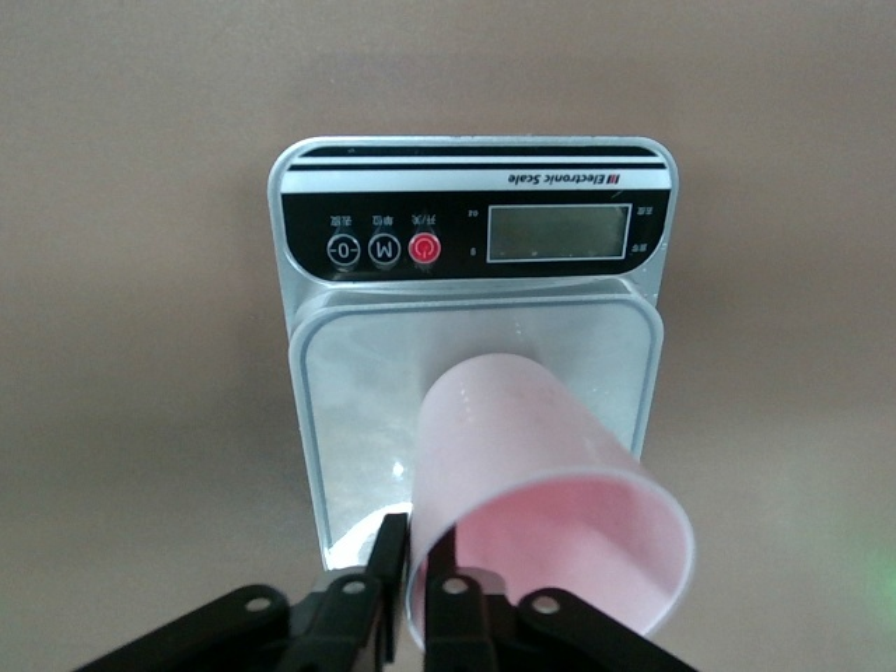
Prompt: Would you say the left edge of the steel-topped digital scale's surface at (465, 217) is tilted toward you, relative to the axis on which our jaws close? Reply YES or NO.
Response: YES

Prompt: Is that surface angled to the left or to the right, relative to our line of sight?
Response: to the right

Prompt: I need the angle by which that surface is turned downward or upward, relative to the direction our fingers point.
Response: 18 deg downward

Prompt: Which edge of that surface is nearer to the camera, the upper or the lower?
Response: the upper edge

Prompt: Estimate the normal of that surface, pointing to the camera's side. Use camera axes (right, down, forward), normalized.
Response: [0.14, 0.38, -0.91]

